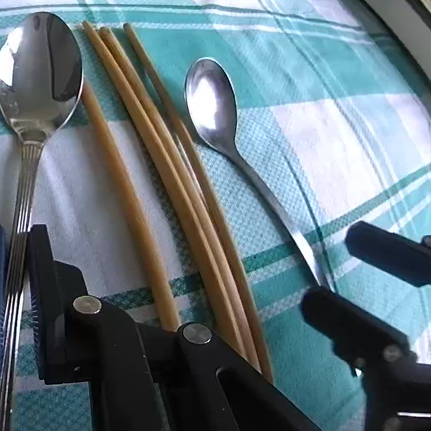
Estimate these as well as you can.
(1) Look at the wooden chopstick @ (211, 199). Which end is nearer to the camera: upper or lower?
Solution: Lower
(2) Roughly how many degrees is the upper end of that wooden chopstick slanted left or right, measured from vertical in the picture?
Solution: Left by 22°
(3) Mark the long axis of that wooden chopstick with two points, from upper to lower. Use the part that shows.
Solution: (123, 24) and (266, 384)
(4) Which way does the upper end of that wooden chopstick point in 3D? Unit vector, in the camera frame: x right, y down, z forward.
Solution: [-0.38, -0.89, 0.24]
